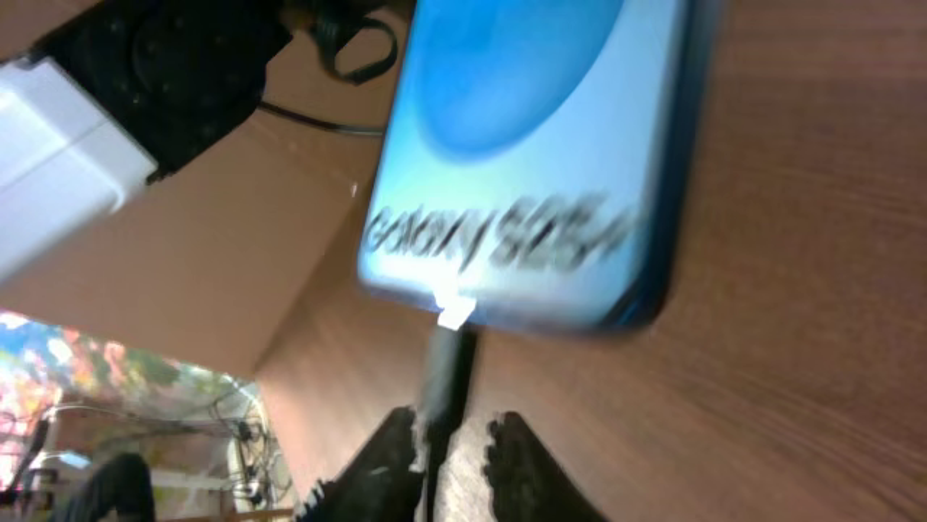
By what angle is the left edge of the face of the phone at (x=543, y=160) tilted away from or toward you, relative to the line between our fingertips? away by 45 degrees
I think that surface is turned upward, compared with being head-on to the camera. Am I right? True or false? true
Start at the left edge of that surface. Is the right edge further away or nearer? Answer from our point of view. nearer
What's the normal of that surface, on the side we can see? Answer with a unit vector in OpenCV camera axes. [-0.70, -0.23, -0.67]
